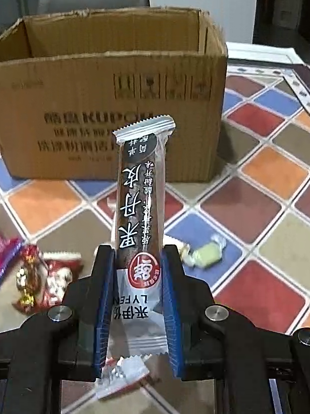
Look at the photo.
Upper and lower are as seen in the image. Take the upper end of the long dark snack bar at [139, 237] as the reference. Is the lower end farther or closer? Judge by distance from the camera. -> Closer
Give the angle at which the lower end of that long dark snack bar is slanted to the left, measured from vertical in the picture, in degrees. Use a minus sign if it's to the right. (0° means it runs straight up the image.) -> 0
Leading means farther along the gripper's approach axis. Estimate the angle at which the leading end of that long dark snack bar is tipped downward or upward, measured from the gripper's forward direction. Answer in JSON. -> {"direction": "up", "degrees": 42}
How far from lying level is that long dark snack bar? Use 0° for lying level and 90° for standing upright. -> 13°
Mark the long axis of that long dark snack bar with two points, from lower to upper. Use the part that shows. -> [139, 358] and [139, 115]
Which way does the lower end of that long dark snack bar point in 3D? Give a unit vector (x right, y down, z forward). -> (0.02, 0.90, -0.44)
